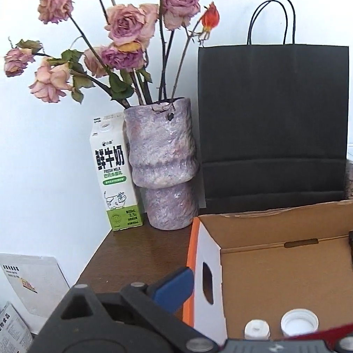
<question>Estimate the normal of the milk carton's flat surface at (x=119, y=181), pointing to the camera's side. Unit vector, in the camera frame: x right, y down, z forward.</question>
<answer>(0.02, 0.28, -0.96)</answer>
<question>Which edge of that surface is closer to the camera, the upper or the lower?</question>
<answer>Upper.</answer>
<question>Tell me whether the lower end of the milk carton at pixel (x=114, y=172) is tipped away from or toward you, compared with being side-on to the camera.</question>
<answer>Away.</answer>
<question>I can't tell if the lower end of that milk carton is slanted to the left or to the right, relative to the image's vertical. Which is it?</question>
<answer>Right.</answer>
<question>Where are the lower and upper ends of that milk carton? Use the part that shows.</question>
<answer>(x=127, y=229) and (x=106, y=115)</answer>
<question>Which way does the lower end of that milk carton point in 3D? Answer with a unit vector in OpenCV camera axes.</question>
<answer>(0.14, 0.95, 0.28)</answer>
